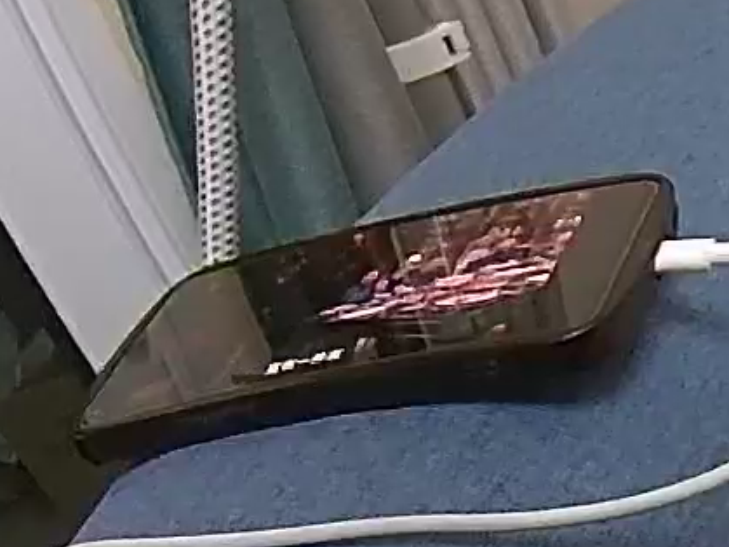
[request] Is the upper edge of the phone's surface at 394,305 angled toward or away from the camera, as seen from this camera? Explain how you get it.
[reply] Normal (right, down, forward): [-0.38, -0.82, -0.42]
Result: Away
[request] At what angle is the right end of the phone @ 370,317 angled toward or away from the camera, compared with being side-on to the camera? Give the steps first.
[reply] Ends: right 681,255; left 68,406
Axis, left to right (right, down, forward): [0.88, -0.18, -0.44]
Result: Toward by 28 deg
